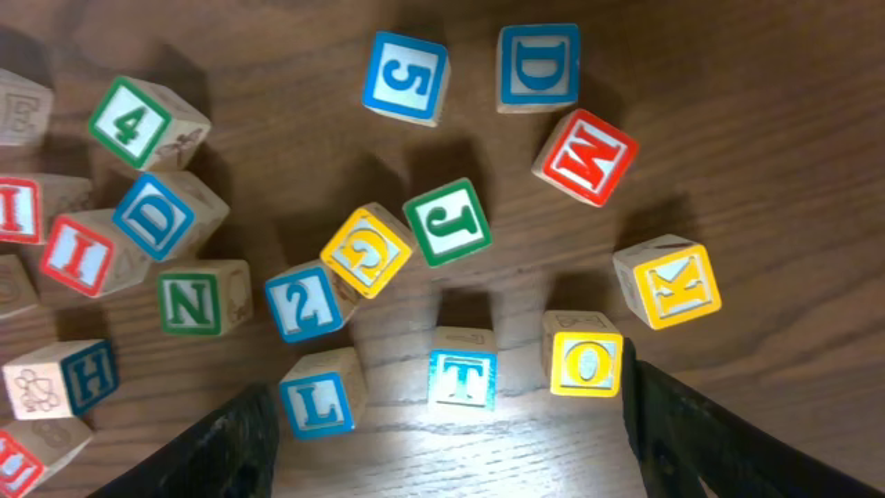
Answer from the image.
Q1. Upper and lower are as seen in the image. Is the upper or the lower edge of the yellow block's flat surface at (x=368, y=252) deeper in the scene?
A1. Lower

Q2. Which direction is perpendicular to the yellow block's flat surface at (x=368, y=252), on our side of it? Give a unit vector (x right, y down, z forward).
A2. (-0.06, 0.17, -0.98)

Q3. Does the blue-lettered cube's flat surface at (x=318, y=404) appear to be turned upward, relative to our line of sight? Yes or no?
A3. No

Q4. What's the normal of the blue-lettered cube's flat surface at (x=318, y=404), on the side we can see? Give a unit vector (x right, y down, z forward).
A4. (-0.05, 0.17, -0.98)

